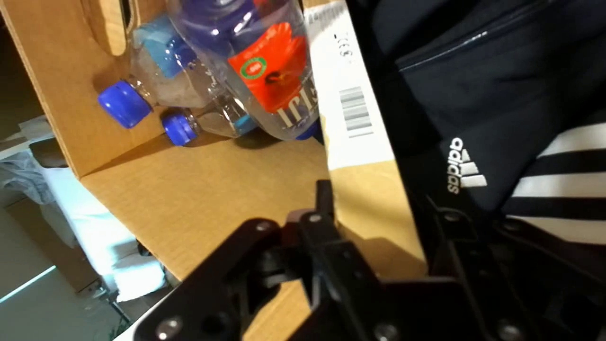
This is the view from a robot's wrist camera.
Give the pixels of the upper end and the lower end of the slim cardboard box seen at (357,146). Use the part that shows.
(320,6) and (393,283)

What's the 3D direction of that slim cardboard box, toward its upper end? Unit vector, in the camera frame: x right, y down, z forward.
x=-0.15, y=-0.87, z=0.47

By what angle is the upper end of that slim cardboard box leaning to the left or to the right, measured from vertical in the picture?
Left by 15 deg.

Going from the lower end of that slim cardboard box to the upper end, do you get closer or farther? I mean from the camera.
Farther.

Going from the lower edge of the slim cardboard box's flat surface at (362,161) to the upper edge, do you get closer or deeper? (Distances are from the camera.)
Deeper.

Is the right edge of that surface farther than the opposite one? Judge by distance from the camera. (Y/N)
N

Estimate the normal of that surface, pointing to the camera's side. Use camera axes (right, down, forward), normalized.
x=-0.30, y=-0.41, z=-0.86

